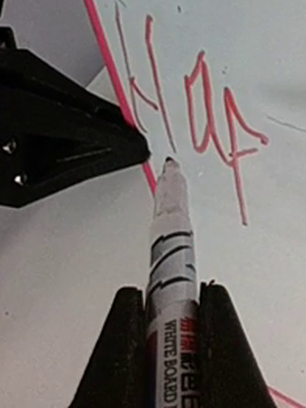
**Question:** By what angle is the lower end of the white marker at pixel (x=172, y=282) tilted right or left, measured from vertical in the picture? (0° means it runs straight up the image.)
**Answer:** 0°

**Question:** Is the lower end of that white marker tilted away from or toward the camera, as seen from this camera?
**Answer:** Toward

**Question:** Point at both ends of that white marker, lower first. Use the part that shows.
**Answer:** (x=172, y=407) and (x=172, y=157)

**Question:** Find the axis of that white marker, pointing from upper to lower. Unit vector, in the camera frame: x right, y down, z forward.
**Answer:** x=-0.03, y=0.47, z=-0.88

